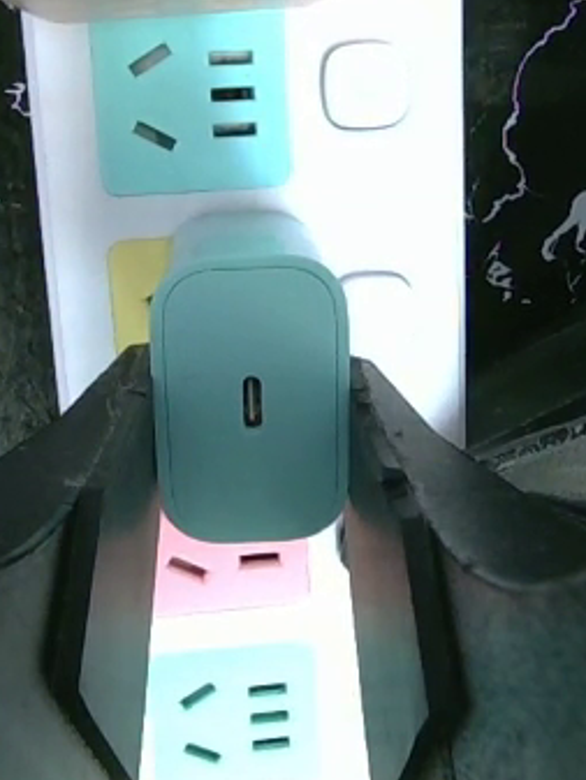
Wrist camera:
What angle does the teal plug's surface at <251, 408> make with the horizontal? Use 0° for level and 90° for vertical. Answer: 13 deg
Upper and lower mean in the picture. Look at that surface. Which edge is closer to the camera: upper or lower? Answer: the upper edge
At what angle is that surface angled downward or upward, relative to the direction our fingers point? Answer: upward by 39 deg
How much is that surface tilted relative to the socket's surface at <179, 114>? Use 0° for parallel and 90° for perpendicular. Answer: 4 deg
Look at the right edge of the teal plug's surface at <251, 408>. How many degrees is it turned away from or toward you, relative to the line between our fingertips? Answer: toward me by 1 deg
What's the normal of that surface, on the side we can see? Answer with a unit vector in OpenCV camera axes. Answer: (0.02, 0.31, -0.95)
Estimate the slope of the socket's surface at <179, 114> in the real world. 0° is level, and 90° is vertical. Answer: 9 deg
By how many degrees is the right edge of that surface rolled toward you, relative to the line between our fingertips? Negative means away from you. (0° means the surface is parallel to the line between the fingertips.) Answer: -3
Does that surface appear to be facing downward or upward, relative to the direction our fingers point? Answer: upward
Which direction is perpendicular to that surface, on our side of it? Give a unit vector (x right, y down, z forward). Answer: (0.08, 0.32, -0.95)
